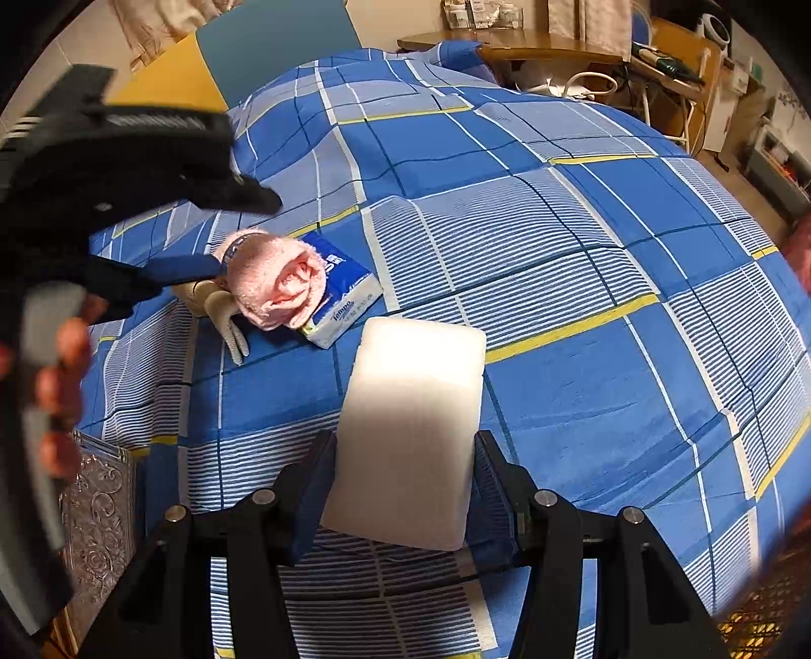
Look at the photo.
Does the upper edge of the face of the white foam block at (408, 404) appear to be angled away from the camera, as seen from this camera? Yes.
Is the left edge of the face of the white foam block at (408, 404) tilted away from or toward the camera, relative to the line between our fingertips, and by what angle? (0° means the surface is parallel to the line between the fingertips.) Away from the camera by 7 deg.
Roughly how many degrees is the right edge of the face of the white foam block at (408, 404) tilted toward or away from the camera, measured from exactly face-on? Toward the camera by 7 deg.
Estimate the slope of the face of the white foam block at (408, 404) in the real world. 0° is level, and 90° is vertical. 7 deg.
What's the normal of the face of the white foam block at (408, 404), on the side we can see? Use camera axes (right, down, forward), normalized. x=-0.11, y=-0.56, z=-0.82
